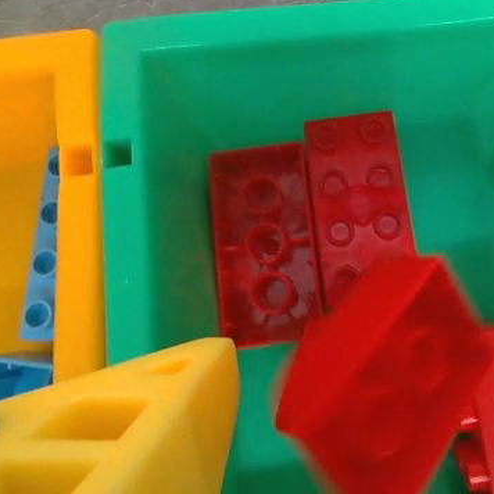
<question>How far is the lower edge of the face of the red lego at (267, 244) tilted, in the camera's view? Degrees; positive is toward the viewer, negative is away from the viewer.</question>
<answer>4</answer>
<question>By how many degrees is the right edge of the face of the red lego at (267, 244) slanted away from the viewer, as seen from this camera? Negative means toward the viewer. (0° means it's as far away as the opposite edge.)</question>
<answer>-2</answer>
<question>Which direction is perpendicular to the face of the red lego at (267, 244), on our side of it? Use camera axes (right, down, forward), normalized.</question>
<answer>(-0.08, -0.07, -0.99)</answer>
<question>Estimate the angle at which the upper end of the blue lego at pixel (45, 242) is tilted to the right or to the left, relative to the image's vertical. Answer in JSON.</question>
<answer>{"direction": "right", "degrees": 5}</answer>
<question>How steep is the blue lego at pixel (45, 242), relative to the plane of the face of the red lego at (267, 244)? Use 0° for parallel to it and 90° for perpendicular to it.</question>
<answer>1 degree</answer>
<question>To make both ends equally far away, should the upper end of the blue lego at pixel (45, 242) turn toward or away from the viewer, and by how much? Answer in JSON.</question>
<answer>{"turn": "toward", "degrees": 5}</answer>
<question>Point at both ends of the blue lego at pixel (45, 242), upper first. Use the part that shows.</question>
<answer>(54, 148) and (36, 341)</answer>
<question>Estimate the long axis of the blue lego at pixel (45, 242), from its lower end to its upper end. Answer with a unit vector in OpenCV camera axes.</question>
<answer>(-0.01, -1.00, 0.09)</answer>
